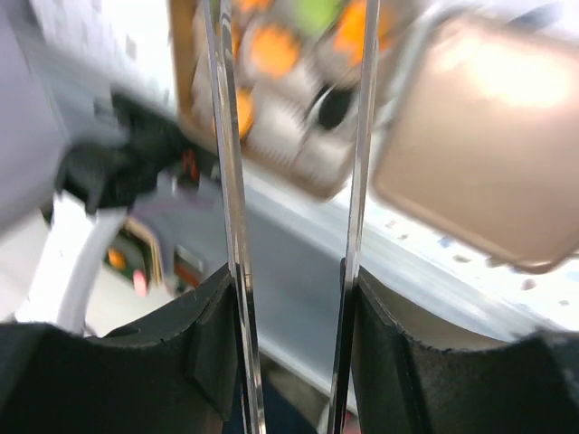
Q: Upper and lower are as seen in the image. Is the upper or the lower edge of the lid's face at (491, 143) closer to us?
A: the upper edge
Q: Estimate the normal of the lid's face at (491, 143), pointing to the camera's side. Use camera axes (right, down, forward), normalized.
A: (-0.49, 0.63, -0.60)
